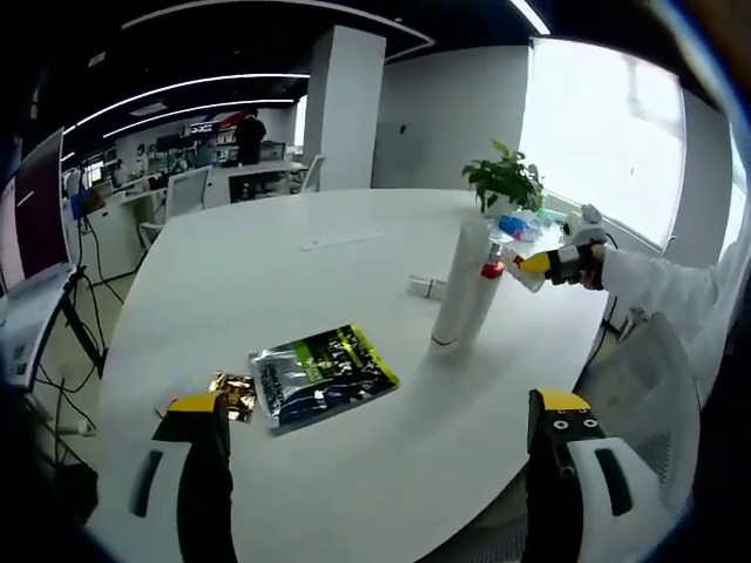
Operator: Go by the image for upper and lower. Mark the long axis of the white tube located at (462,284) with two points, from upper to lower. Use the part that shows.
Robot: (481,219) and (439,349)
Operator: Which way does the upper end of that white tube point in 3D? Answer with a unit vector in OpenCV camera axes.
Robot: x=0.12, y=-0.87, z=-0.48
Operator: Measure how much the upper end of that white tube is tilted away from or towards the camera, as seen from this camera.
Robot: towards the camera by 27°
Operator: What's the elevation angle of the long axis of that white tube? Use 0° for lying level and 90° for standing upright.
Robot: 87°
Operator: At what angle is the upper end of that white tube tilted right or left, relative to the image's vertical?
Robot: right by 18°
